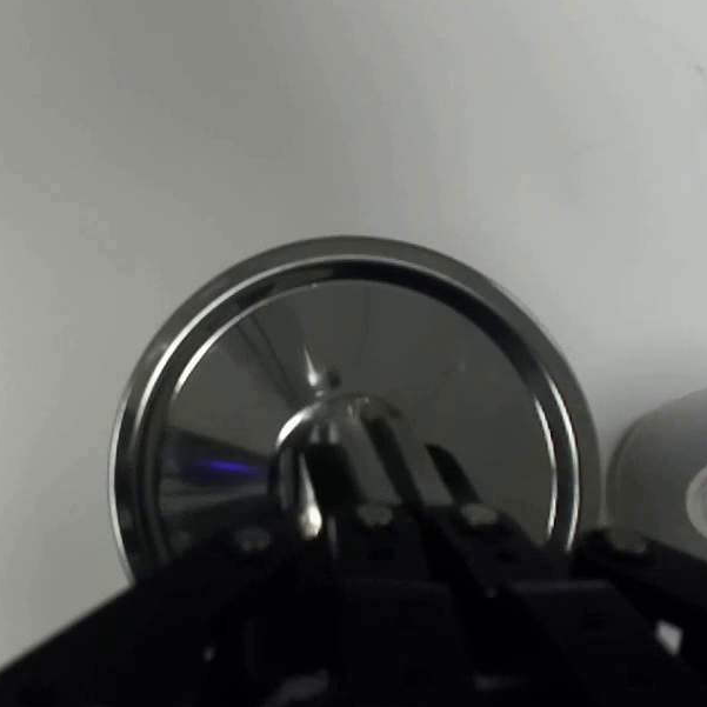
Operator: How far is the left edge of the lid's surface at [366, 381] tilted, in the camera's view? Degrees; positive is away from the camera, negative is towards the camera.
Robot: -7
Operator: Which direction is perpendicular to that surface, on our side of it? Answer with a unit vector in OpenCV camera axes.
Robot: (0.11, -0.01, -0.99)
